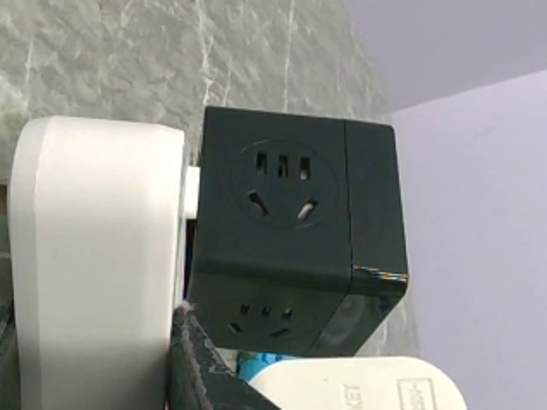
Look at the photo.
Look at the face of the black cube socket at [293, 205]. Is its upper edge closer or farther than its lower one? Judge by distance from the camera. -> farther
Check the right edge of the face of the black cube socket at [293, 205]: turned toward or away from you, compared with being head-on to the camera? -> away from me
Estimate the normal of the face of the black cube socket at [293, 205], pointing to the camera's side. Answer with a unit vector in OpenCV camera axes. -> (0.19, -0.54, -0.82)
